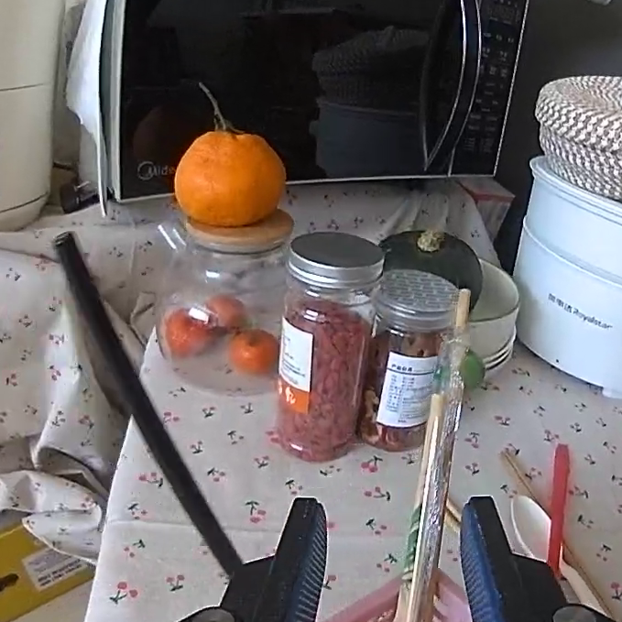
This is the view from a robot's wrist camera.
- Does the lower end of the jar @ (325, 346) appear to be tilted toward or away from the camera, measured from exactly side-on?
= Away
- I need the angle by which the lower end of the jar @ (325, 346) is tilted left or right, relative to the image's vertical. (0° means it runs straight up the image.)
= 5 degrees left
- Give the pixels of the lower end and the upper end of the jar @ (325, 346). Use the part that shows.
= (316, 461) and (337, 232)
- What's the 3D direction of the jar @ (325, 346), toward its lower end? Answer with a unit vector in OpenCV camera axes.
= (-0.07, 0.90, 0.43)
